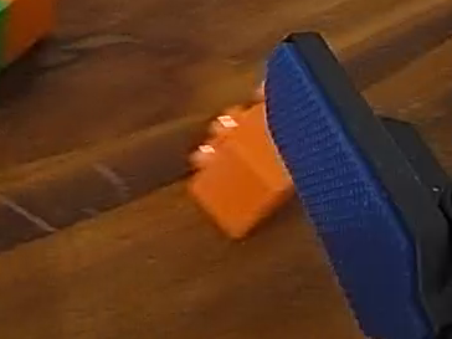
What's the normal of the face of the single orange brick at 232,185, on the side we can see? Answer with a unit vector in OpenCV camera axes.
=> (-0.65, 0.56, -0.51)
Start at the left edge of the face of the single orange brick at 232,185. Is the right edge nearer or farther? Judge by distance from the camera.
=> nearer
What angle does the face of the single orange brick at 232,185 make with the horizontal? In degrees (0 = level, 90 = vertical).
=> 89°
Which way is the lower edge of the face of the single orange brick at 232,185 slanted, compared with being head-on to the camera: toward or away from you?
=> away
